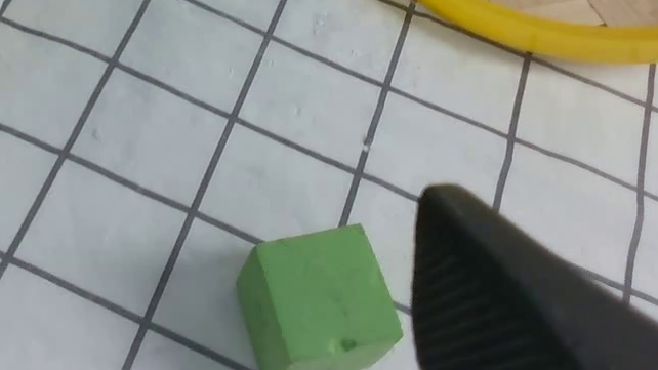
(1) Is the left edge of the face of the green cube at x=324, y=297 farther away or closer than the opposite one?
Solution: Closer.
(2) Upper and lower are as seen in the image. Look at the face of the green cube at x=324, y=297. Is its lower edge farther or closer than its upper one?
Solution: Closer.
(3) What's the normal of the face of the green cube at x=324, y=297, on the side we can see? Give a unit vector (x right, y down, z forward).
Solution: x=0.26, y=-0.42, z=-0.87
